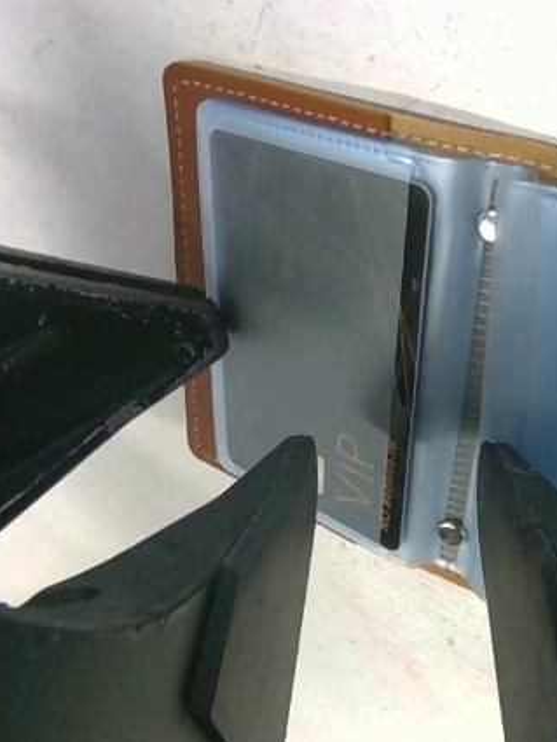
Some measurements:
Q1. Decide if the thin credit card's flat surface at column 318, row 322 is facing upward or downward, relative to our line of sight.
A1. Down.

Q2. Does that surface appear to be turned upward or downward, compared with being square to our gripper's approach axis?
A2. Up.

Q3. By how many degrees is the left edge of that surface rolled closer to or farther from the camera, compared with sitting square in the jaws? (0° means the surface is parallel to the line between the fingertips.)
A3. Farther by 34°.

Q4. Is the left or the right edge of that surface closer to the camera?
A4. Right.

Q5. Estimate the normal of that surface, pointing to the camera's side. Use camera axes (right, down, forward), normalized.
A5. [-0.67, 0.38, -0.64]

